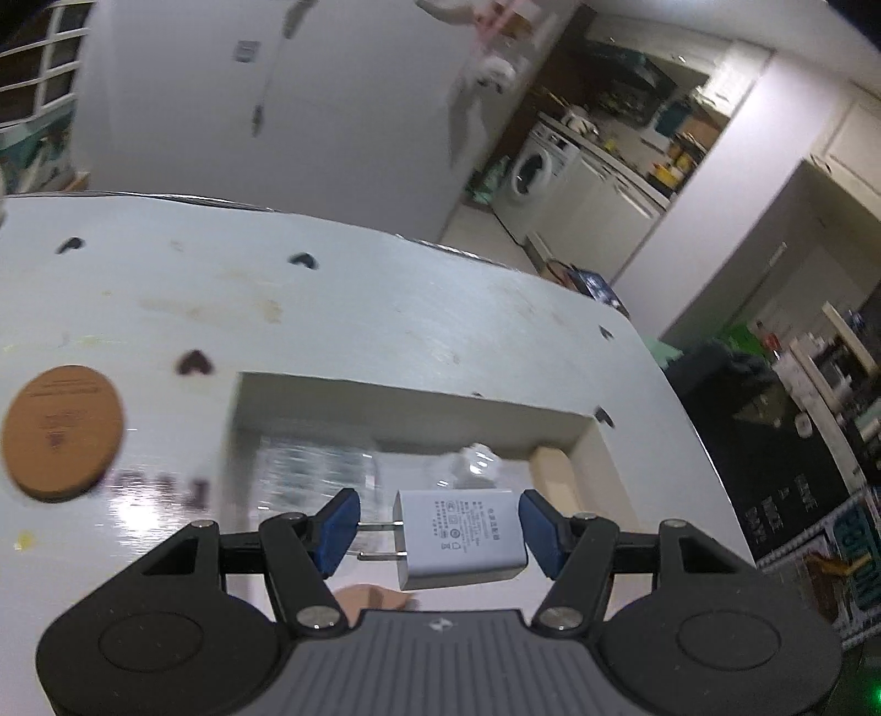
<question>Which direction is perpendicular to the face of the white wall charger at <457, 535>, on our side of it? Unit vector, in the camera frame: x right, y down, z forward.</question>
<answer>x=0.16, y=-0.65, z=-0.74</answer>
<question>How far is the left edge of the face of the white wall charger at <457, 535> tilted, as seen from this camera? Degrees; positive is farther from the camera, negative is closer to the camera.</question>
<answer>-12</answer>
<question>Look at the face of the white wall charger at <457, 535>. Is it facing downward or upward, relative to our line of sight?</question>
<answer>Upward</answer>
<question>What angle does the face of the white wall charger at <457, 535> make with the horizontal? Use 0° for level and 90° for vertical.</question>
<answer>16°</answer>
